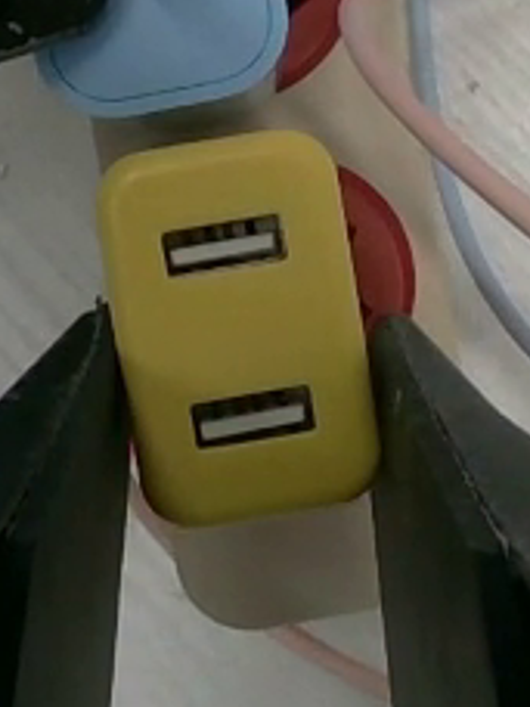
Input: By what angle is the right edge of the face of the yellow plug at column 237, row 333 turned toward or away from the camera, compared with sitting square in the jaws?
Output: Away by 2°.
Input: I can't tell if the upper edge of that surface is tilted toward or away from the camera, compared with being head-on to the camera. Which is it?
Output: Toward.
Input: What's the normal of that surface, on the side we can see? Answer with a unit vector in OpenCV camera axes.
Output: (0.03, 0.16, -0.99)
